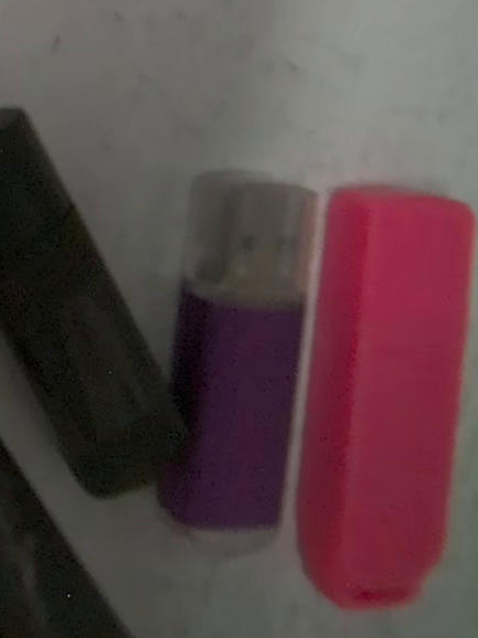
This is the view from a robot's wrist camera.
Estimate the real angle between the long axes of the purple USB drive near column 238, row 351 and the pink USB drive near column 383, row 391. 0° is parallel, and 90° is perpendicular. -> 2°
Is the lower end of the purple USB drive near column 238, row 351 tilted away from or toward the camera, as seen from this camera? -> away
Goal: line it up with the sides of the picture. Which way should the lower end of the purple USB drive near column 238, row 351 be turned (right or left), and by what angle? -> turn it right by 4°
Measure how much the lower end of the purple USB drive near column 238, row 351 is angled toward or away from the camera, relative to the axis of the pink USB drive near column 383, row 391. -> 0°
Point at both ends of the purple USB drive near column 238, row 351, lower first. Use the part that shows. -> column 223, row 547 and column 250, row 175
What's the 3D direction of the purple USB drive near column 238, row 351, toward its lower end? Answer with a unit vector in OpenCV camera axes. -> x=-0.14, y=0.96, z=0.25
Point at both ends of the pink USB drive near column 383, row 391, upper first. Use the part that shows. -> column 406, row 189 and column 356, row 614
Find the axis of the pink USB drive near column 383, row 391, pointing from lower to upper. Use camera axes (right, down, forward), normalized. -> x=0.18, y=-0.95, z=-0.26
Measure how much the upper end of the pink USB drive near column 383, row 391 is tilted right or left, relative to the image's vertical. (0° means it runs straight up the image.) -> right by 7°
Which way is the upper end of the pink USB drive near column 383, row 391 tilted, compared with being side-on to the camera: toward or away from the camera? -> toward
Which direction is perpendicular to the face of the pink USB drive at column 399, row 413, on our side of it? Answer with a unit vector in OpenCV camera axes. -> x=0.62, y=0.31, z=-0.72
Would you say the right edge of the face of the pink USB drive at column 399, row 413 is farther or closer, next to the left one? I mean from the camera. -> farther
